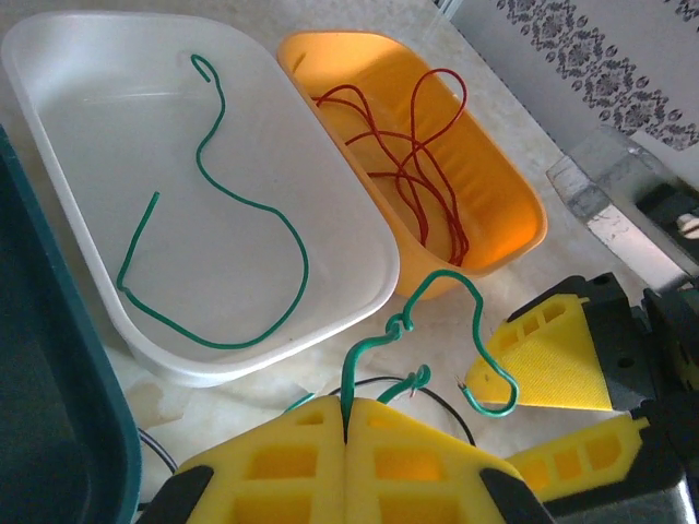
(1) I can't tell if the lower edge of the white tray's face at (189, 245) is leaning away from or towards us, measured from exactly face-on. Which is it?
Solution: Towards
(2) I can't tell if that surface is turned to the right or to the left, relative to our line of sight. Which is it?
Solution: Right
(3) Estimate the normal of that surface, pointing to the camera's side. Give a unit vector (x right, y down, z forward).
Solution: x=0.42, y=-0.50, z=-0.76
